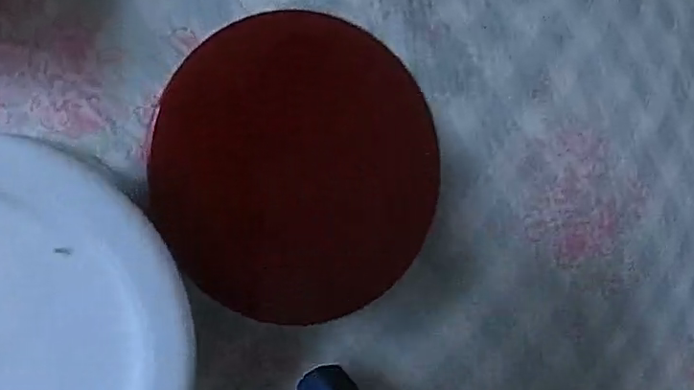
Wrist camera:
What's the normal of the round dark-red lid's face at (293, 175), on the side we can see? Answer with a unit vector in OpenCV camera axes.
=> [0.35, 0.08, -0.93]
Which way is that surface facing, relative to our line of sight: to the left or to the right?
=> To the right.
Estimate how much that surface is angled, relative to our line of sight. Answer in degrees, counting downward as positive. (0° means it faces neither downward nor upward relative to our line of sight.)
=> 3
